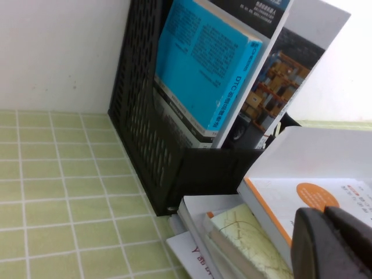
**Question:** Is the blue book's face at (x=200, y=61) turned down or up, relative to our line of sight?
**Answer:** up

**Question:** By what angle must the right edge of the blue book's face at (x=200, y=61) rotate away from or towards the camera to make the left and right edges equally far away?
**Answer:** turn it away from the camera by 55 degrees

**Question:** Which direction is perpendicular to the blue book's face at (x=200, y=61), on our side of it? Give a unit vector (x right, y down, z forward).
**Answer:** x=-0.82, y=-0.08, z=-0.56

